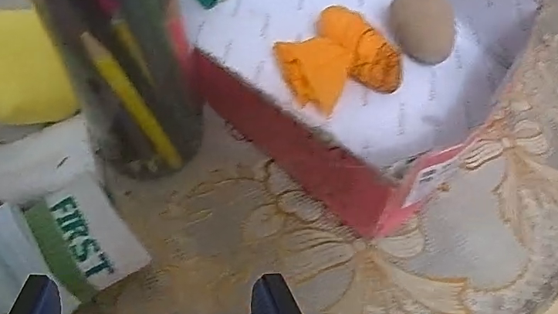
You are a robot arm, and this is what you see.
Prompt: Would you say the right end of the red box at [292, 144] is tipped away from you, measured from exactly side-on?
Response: no

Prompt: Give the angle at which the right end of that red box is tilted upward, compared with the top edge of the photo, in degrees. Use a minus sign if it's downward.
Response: -39

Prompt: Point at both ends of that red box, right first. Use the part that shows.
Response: [394, 229] and [187, 64]

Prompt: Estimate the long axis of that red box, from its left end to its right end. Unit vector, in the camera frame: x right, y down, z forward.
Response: (0.74, 0.59, -0.33)

